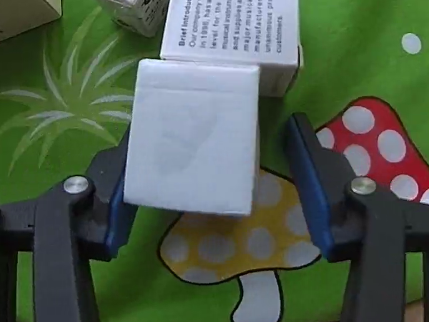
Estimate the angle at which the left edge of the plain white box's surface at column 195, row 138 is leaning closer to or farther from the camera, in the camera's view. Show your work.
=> Normal (right, down, forward): (-0.10, 0.04, -0.99)
Result: farther by 9°
